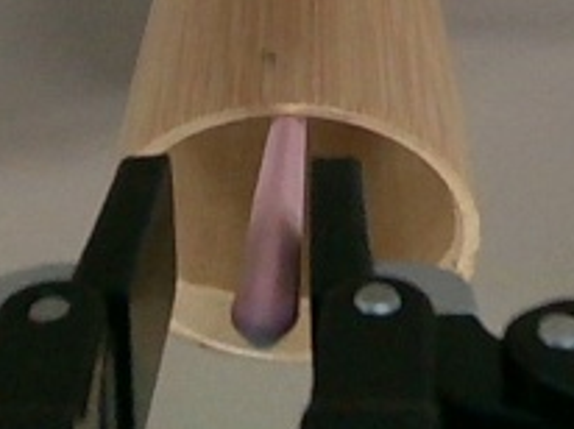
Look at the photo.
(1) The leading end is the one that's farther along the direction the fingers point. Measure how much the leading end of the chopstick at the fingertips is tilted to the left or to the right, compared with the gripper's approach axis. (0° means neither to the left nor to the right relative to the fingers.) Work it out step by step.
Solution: Ends: upper (289,115); lower (262,347)
Axis, lower to upper (right, down, forward): x=0.07, y=-0.67, z=0.74
Fingers: x=0.01, y=-0.45, z=0.89
Result: 4° to the right
